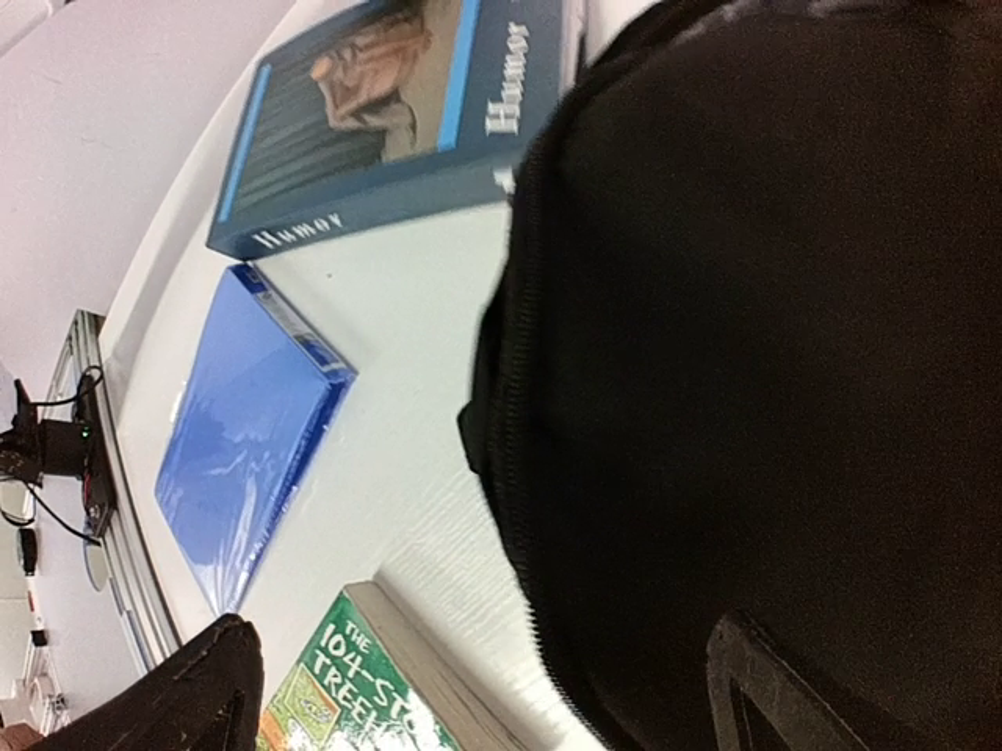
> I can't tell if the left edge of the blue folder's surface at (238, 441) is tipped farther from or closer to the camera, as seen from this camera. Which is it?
farther from the camera
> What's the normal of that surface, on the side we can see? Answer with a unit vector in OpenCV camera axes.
[-0.52, -0.10, -0.85]
